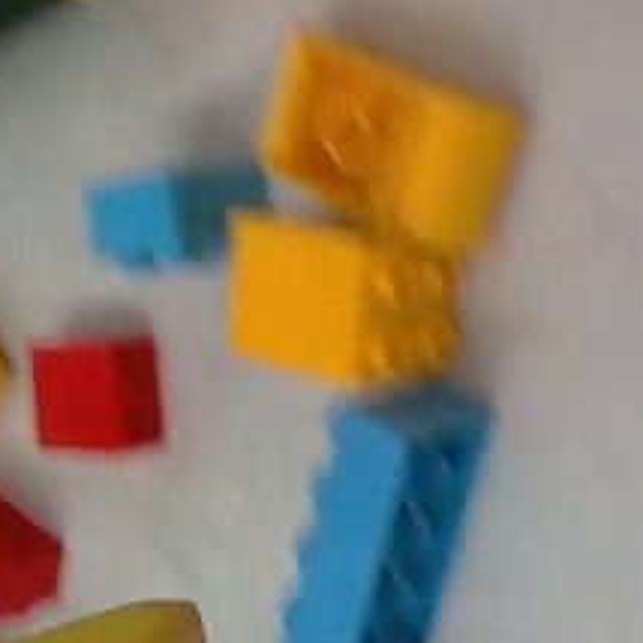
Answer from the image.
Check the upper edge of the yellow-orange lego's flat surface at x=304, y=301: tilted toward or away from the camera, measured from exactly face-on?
Toward.

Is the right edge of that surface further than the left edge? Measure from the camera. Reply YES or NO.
NO

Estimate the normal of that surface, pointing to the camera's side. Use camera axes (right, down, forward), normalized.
[-0.68, 0.13, -0.72]

